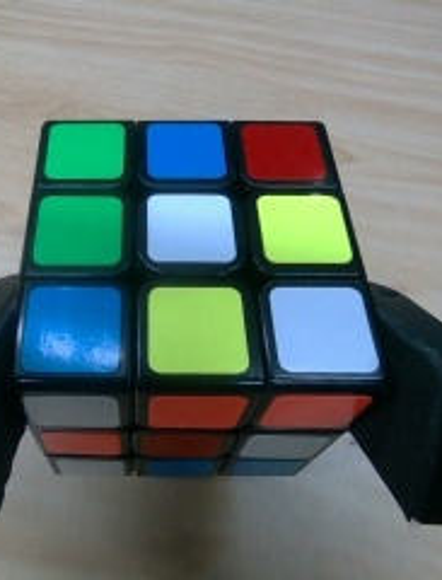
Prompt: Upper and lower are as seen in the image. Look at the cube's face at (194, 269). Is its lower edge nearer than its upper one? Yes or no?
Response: yes

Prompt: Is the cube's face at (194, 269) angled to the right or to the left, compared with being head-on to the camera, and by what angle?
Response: to the right by 7 degrees

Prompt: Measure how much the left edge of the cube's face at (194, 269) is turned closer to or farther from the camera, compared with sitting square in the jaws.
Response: farther from the camera by 1 degree

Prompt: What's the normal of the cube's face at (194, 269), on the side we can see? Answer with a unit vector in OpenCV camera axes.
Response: x=0.15, y=-0.48, z=-0.87

